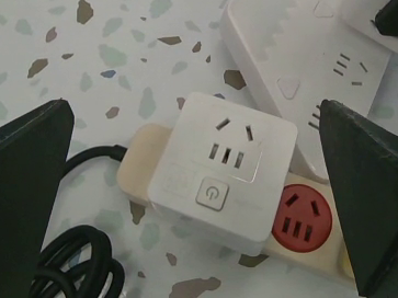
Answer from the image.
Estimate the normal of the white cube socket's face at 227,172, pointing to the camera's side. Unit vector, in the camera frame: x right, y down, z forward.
(-0.06, -0.28, -0.96)
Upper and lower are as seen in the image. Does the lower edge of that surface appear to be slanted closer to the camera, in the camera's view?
yep
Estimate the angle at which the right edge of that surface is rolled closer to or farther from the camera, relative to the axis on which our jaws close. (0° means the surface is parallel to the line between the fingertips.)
2 degrees closer
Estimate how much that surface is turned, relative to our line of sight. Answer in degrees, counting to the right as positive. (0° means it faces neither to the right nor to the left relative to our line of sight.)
0
